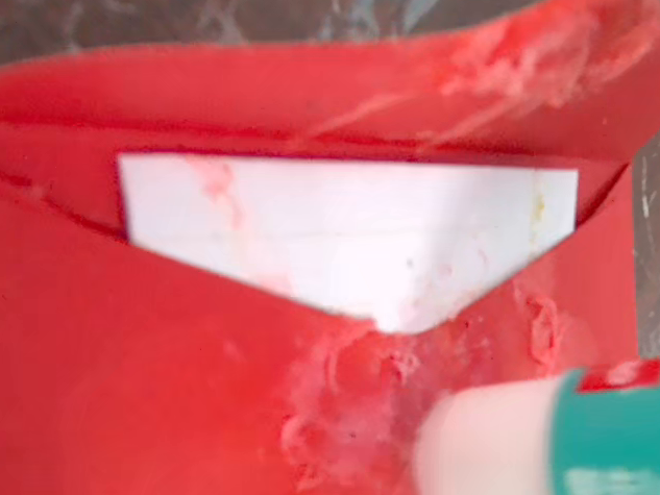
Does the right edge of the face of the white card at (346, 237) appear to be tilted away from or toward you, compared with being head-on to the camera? away from me
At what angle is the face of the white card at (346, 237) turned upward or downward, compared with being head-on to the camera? 7° upward
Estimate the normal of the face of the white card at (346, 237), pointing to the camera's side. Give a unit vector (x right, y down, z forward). x=0.55, y=-0.08, z=-0.83
